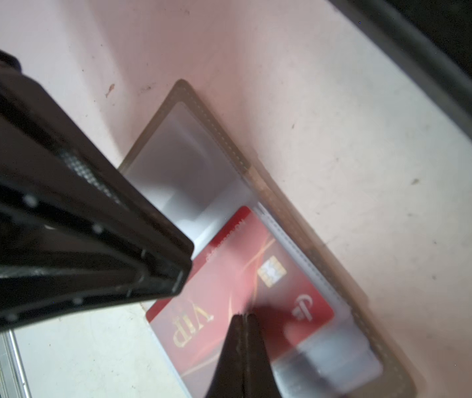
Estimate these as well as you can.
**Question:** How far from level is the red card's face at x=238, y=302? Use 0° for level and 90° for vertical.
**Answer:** 2°

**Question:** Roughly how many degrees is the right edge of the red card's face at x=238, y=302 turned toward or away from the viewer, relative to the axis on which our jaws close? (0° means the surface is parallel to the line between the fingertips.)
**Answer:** toward the viewer by 24°

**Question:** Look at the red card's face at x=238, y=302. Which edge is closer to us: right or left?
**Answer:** the right edge

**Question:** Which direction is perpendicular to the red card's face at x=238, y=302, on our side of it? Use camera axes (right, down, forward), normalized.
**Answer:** [-0.43, 0.02, -0.90]

